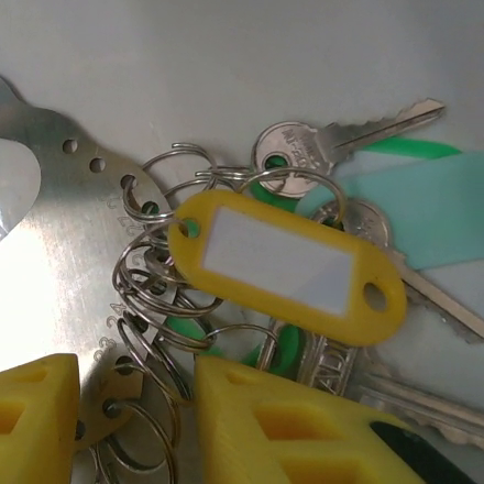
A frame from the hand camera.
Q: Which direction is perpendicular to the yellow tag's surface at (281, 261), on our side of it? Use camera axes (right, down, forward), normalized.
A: [0.27, -0.22, -0.94]
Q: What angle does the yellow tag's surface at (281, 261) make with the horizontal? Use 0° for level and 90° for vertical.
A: 15°
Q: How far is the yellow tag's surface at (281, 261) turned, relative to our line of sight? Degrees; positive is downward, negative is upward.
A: -11
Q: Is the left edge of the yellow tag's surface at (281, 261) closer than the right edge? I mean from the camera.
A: yes
